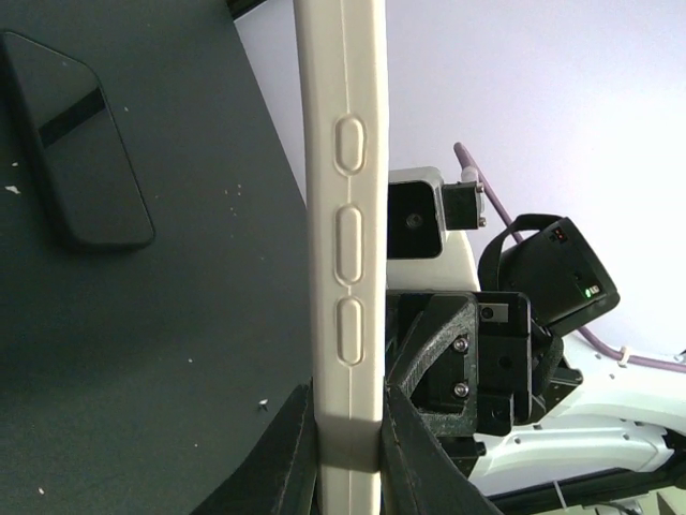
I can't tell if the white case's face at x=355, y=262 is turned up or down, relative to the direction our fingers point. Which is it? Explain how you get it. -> Normal (right, down, forward): (-0.04, 0.26, -0.97)
Fingers: (0.02, -0.42, 0.91)
Result: up
